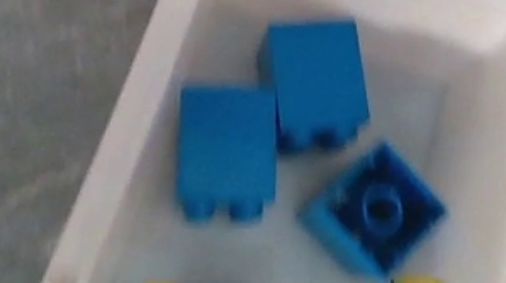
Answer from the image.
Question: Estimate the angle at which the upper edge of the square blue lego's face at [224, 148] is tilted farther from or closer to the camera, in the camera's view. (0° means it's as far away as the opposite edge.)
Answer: Farther by 9 degrees.

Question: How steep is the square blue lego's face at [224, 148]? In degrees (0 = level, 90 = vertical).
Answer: 2 degrees.

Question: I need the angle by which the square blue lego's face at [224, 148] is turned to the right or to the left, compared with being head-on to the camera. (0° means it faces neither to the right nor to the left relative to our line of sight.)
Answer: Right by 4 degrees.

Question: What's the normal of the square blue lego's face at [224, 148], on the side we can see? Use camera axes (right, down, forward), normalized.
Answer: x=0.11, y=-0.17, z=-0.98

